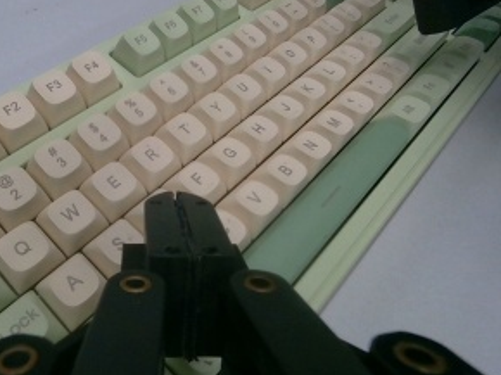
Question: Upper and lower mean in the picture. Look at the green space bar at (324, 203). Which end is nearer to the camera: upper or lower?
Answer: Lower

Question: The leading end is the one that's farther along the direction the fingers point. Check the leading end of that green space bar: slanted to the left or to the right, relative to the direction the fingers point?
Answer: Right

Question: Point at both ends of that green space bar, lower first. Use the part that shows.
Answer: (261, 275) and (397, 121)

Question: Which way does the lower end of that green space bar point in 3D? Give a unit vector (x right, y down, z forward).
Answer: (-0.56, 0.55, -0.62)

